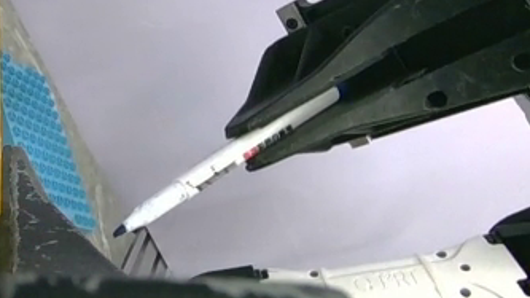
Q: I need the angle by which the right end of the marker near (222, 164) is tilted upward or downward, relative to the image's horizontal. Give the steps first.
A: Ends: right (339, 89); left (112, 233)
Result: Upward by 32 degrees.
